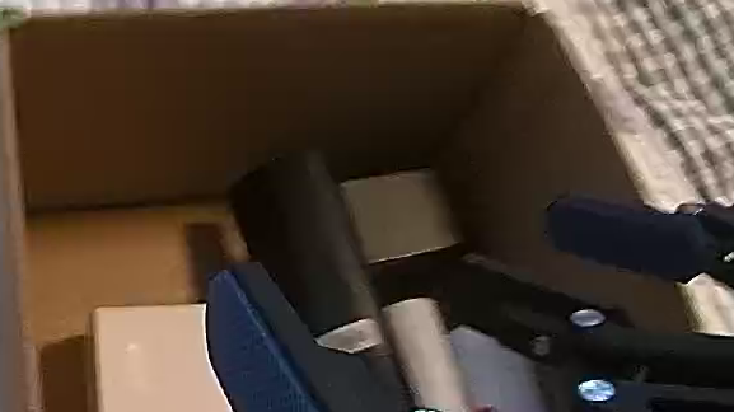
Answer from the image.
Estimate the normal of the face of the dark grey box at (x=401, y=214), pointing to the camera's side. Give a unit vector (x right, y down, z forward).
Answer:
(0.44, -0.54, -0.72)
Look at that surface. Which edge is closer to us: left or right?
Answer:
the left edge
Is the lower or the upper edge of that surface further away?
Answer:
the upper edge
